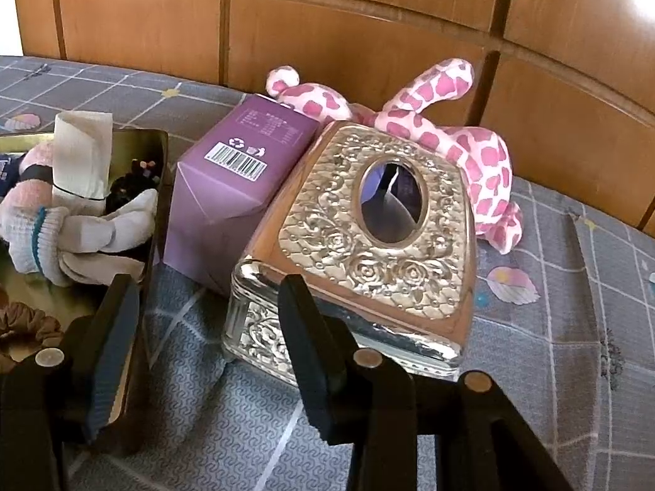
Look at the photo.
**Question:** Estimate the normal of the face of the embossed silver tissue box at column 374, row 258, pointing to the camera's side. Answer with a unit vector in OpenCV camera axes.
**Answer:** (0.24, -0.66, -0.71)

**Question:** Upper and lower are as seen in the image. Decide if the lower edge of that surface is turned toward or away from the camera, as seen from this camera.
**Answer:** Toward

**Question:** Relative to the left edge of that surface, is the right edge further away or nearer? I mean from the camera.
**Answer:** Further away

